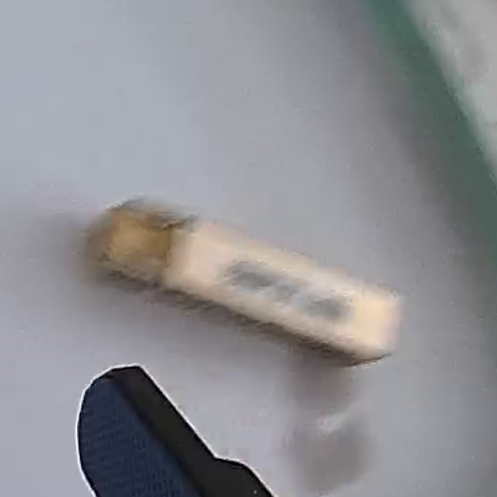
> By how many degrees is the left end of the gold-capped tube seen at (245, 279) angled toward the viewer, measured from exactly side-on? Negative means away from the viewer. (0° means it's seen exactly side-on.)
22
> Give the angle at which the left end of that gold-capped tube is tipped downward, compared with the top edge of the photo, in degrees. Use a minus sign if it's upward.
-20
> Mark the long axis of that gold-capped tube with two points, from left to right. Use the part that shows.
(90, 223) and (398, 336)
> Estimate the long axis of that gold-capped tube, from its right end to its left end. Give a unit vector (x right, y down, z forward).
[-0.88, -0.32, -0.35]
